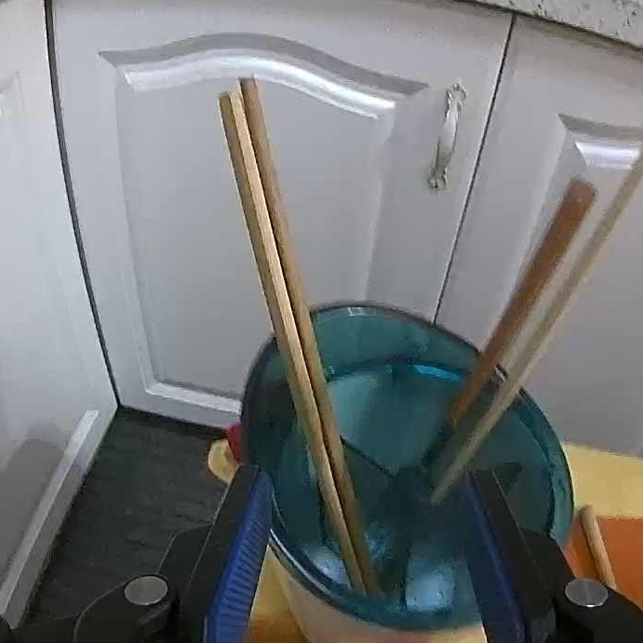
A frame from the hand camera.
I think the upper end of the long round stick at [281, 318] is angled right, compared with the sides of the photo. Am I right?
nope
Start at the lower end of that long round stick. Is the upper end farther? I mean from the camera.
nope
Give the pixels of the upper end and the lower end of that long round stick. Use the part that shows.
[227, 92] and [343, 542]
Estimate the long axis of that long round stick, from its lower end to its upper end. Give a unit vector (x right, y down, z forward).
[-0.22, -0.92, -0.32]
